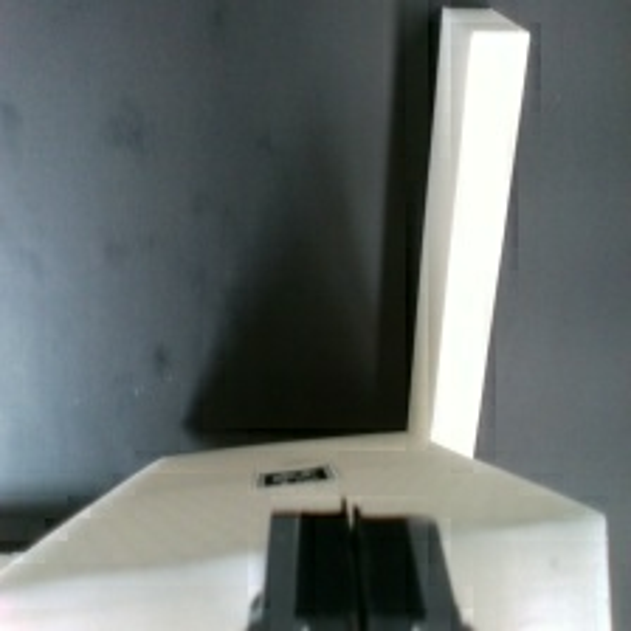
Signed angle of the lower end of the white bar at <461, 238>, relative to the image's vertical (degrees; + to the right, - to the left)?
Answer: -6
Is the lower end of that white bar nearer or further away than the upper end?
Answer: further away
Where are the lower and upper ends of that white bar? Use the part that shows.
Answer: <438, 449> and <488, 9>
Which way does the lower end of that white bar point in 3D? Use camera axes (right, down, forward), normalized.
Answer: x=-0.03, y=0.88, z=0.48
